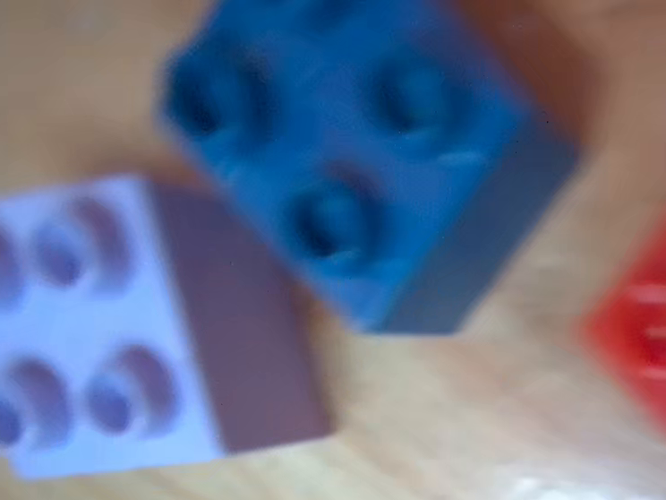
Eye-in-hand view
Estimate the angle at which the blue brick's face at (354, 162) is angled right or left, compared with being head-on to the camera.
Left by 37°.
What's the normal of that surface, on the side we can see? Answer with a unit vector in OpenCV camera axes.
x=-0.63, y=-0.03, z=-0.78
